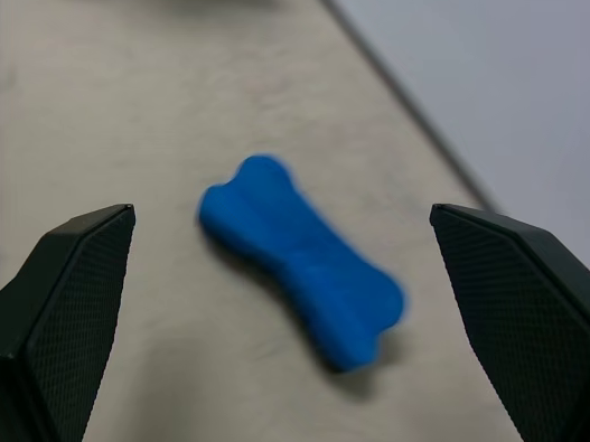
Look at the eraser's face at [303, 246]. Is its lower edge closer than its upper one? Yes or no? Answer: Yes
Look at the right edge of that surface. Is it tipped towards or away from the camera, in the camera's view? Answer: Away from the camera
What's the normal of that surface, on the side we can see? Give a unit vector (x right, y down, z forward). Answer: [0.27, -0.46, -0.84]
